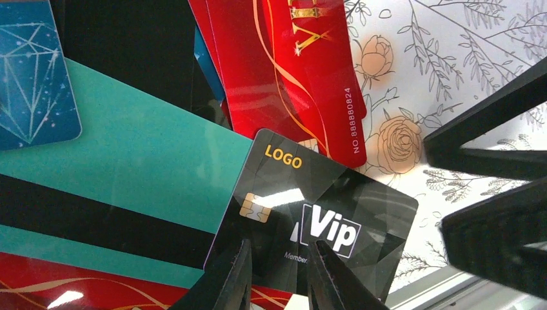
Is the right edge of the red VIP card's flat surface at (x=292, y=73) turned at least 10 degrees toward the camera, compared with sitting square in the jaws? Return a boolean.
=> false
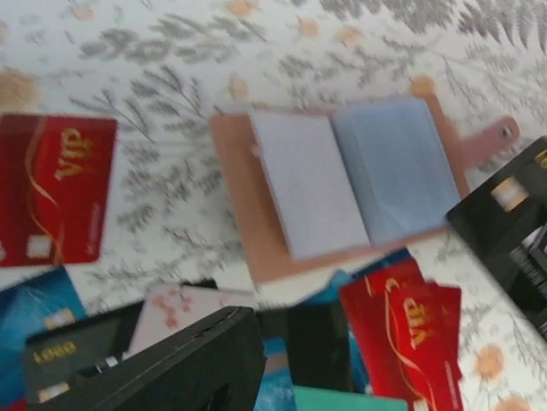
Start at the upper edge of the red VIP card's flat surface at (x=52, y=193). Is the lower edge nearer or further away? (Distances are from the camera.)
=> nearer
